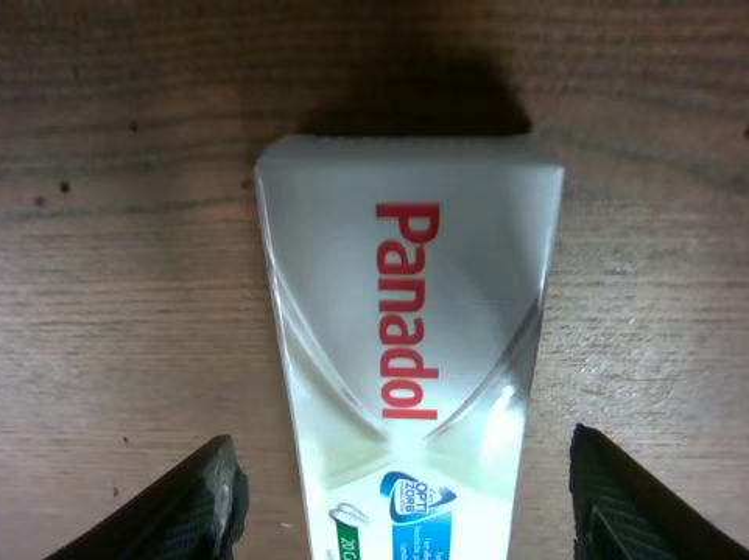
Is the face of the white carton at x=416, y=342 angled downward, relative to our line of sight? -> yes
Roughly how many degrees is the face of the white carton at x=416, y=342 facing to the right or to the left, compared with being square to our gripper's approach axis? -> 3 degrees left
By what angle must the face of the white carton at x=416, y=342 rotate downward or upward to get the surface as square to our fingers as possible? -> turn it 1 degree up
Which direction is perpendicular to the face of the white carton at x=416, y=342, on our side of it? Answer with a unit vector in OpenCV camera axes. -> [-0.08, 0.43, -0.90]
